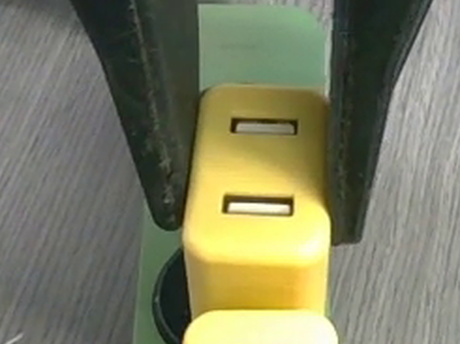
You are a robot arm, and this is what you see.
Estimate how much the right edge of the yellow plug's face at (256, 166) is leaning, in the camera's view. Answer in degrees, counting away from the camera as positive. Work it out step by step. Normal (right, down, forward): (-0.02, -0.62, -0.78)
Result: 0
